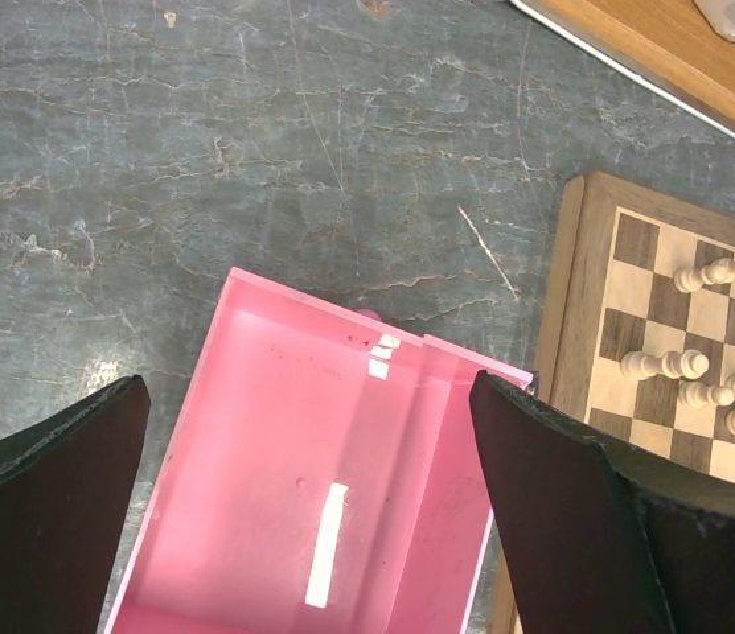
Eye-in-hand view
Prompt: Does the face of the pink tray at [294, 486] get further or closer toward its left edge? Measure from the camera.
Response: Closer

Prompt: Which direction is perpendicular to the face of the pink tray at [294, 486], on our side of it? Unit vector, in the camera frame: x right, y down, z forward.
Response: [0.33, -0.10, -0.94]

